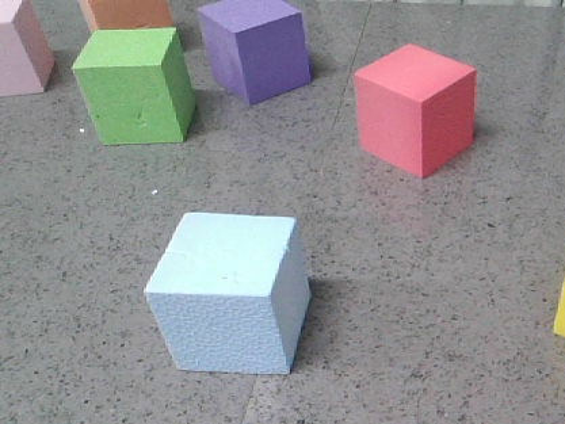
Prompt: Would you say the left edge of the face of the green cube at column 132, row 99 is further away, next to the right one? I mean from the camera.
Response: yes

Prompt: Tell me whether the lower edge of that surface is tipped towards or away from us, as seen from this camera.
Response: away

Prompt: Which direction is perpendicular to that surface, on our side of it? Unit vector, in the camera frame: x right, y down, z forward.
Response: [-0.08, 0.63, -0.78]

